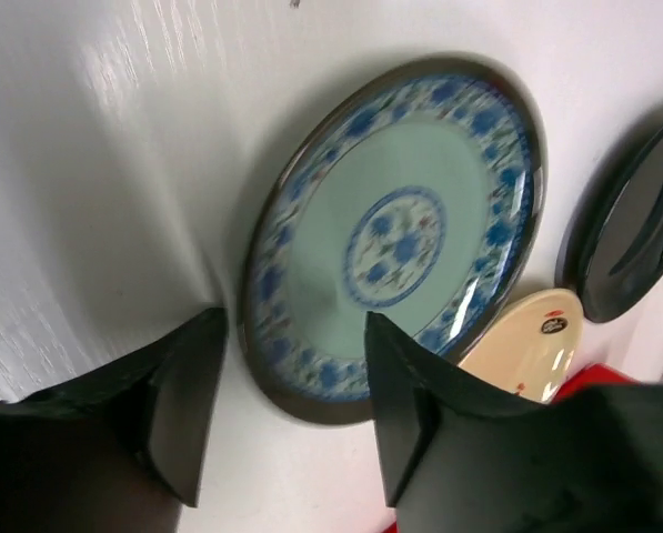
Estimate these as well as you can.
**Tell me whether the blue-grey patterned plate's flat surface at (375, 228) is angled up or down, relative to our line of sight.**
Down

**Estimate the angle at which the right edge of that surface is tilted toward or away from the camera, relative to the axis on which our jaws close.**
30 deg away

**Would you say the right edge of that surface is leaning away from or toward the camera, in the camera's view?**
Away

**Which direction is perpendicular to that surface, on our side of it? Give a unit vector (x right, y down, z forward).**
(0.53, 0.42, -0.74)

